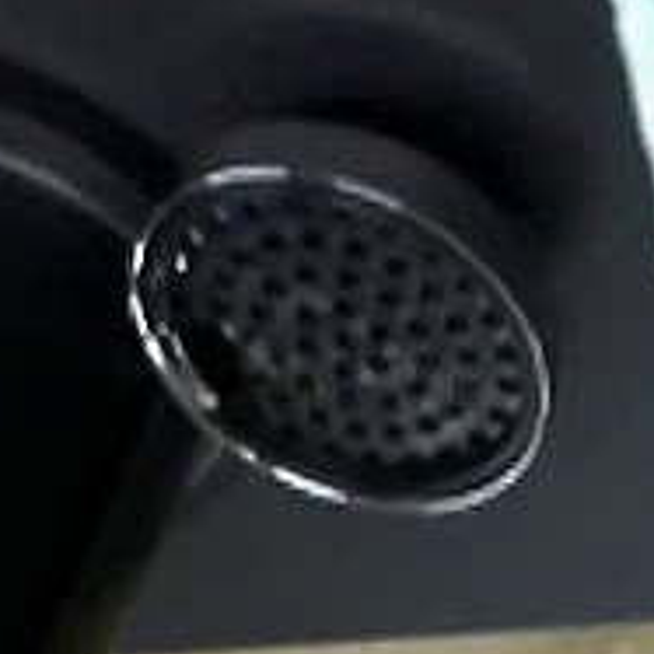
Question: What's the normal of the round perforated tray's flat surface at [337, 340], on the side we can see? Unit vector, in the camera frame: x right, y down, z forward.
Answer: (-0.30, 0.70, -0.65)

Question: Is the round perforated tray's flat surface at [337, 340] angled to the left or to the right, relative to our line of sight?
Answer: To the left.

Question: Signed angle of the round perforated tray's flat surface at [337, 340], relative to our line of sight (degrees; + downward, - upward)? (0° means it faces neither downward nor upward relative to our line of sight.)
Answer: 47

